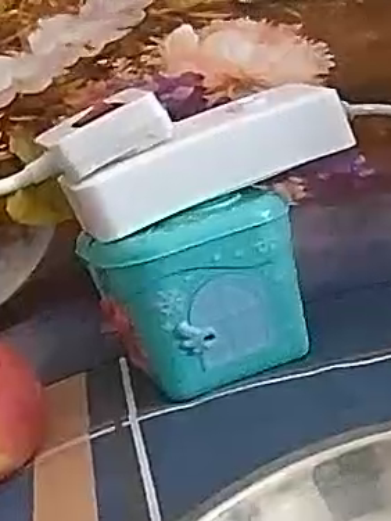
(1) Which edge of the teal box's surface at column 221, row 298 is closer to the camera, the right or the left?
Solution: The left edge.
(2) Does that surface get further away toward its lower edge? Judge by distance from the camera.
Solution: Yes.
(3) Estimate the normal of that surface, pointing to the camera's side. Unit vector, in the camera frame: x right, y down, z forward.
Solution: [0.34, 0.23, -0.91]
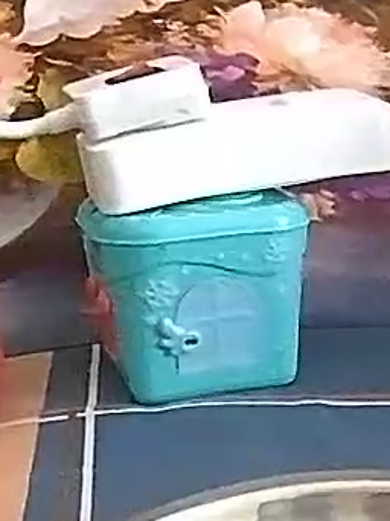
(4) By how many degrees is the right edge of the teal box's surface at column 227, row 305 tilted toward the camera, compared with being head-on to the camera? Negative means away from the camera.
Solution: -18
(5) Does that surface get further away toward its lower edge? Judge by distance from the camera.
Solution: Yes.
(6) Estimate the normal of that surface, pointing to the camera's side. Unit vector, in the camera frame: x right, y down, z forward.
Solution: [0.26, 0.29, -0.92]
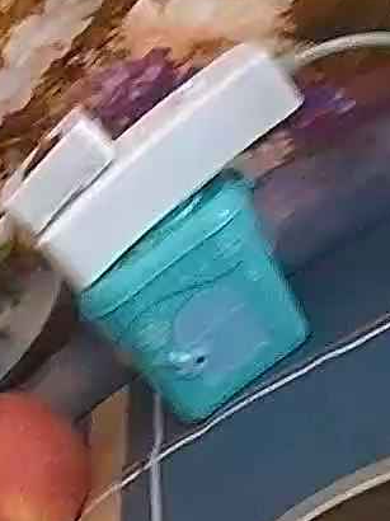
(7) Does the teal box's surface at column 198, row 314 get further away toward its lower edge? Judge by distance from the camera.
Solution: Yes.
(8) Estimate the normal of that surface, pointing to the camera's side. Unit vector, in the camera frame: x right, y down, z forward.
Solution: [0.22, 0.32, -0.92]
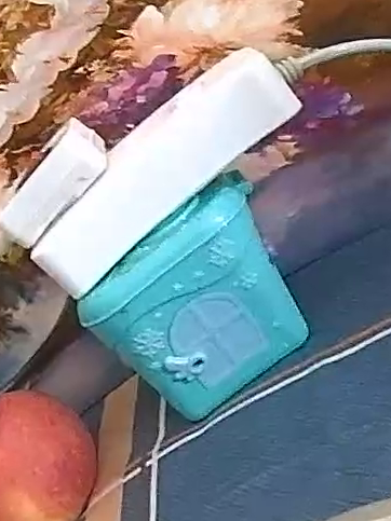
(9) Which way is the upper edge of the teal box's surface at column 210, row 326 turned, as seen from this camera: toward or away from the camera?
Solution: Toward the camera.
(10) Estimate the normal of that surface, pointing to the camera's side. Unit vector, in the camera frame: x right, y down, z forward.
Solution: [0.17, 0.35, -0.92]
